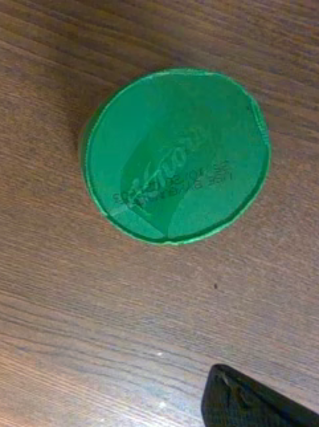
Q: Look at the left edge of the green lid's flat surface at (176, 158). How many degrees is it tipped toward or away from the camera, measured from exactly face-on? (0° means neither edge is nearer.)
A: toward the camera by 13°
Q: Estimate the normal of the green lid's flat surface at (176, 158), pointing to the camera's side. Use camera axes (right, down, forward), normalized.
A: x=0.19, y=0.22, z=-0.96
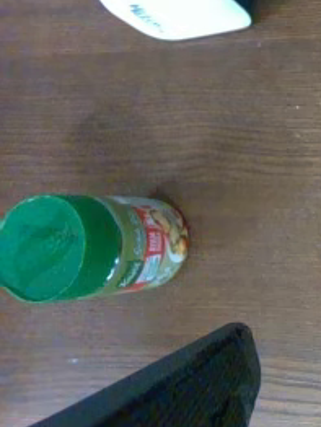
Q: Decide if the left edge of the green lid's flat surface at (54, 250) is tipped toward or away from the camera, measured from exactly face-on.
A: away from the camera
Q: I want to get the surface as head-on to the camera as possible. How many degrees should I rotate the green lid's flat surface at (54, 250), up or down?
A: turn it down by 1°
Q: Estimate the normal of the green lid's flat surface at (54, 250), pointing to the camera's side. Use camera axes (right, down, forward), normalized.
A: x=-0.69, y=-0.05, z=-0.72
